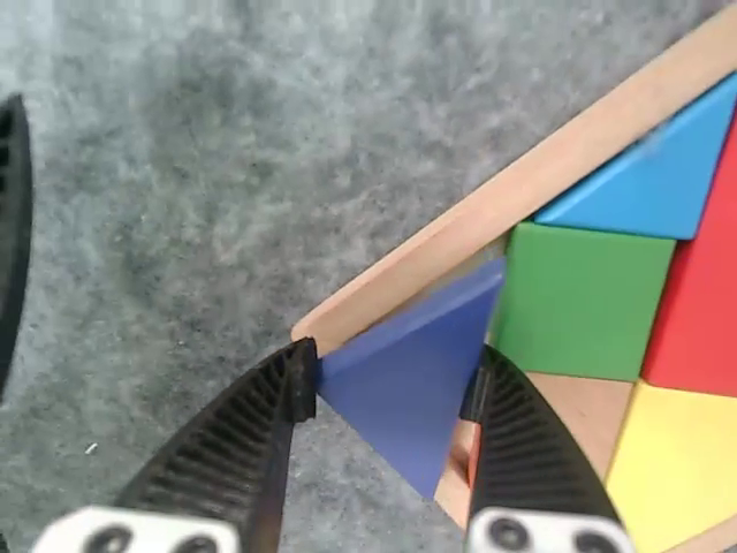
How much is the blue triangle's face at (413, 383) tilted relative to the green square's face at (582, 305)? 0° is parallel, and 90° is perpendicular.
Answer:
13 degrees
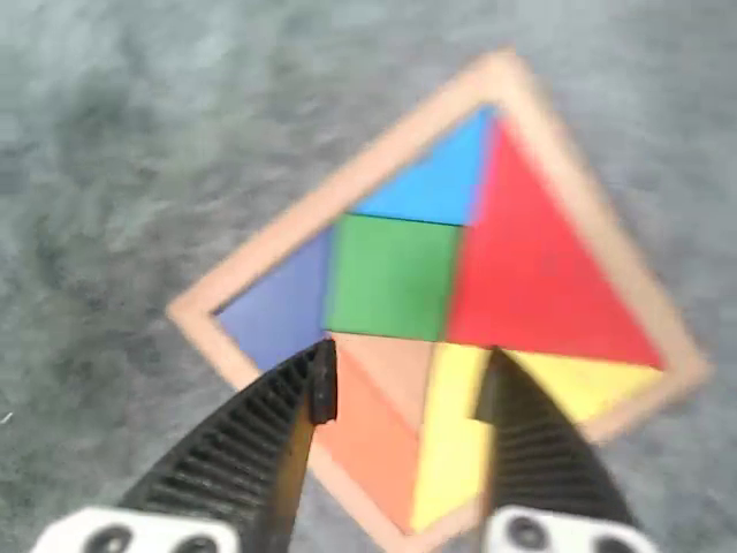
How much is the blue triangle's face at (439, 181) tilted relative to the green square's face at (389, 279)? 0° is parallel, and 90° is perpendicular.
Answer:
3 degrees
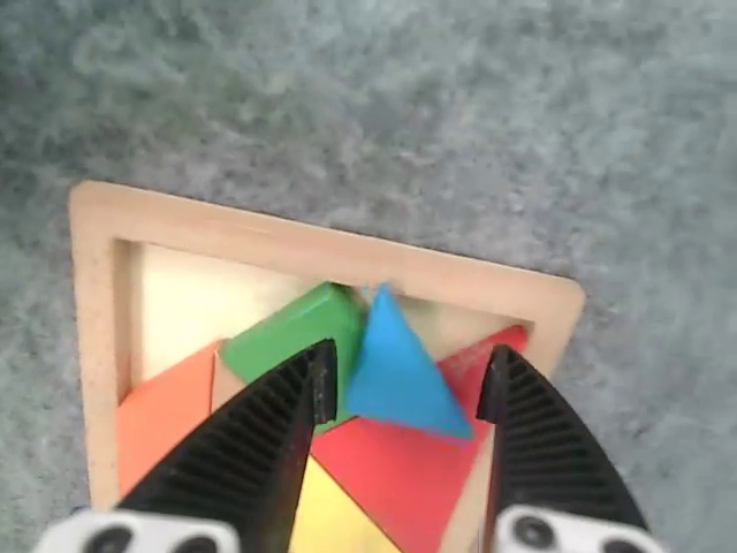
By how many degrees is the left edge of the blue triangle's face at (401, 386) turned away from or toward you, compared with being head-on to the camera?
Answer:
0 degrees
